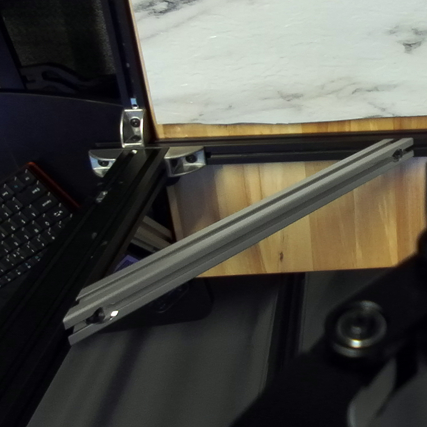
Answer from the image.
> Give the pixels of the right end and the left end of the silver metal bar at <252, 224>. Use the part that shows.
<411, 139> and <62, 326>
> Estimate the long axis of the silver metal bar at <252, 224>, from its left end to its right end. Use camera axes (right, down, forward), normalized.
(0.84, -0.42, 0.35)
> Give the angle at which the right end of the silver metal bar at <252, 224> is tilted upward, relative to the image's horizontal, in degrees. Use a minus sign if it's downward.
28
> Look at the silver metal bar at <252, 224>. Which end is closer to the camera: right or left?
Left.
